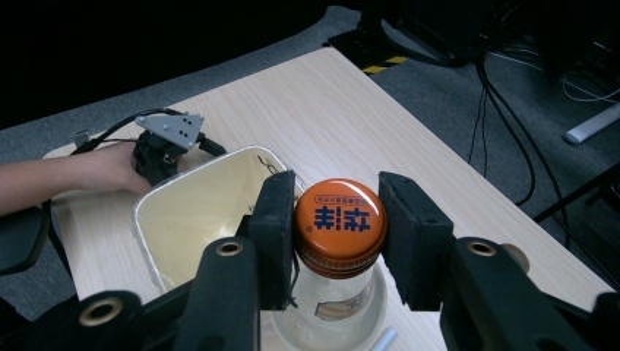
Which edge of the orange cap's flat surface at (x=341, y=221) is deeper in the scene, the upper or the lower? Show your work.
Normal (right, down, forward): x=0.02, y=-0.60, z=-0.80
Result: upper
